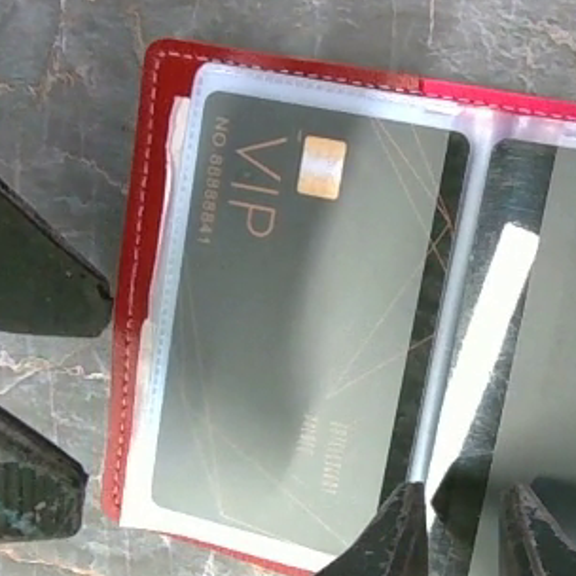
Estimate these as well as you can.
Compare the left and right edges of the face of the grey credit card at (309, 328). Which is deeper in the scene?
The left edge
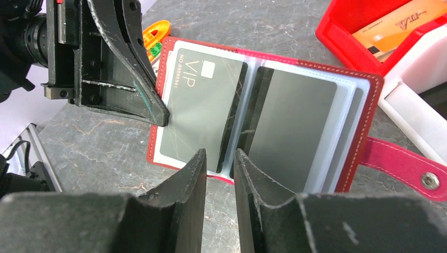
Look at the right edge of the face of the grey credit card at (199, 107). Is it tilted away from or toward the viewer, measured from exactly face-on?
Toward the viewer
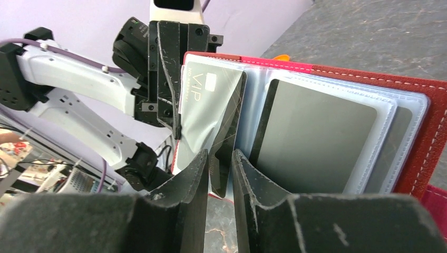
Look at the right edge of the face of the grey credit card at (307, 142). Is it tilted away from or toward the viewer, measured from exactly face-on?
Toward the viewer
